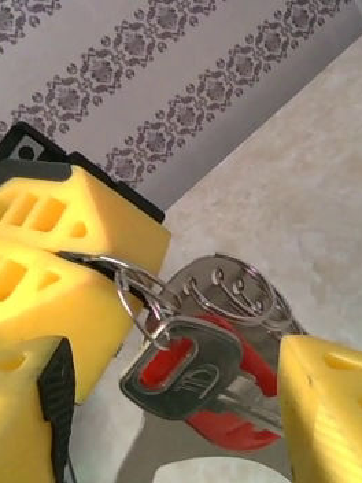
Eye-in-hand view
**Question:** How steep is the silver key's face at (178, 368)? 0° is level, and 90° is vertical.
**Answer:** 86°

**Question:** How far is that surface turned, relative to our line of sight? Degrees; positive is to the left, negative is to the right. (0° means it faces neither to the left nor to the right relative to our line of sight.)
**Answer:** 1

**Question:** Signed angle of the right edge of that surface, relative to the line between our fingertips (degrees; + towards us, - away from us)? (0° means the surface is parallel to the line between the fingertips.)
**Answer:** 1

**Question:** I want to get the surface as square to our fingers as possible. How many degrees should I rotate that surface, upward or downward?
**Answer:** turn it up by 1°

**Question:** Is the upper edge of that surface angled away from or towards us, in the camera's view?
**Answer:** towards

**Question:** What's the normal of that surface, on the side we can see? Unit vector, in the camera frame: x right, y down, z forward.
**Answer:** x=0.00, y=0.58, z=-0.81

